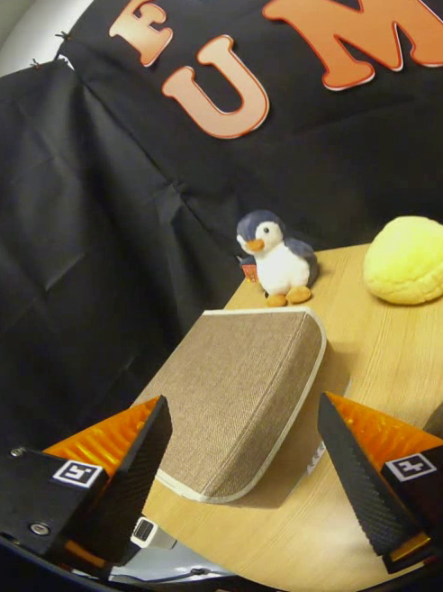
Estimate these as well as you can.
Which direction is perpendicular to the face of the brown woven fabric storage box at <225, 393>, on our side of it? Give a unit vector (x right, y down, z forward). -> [-0.56, -0.67, -0.49]
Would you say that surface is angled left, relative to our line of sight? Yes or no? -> Yes.
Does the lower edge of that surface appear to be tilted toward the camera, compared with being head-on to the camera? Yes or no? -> Yes.
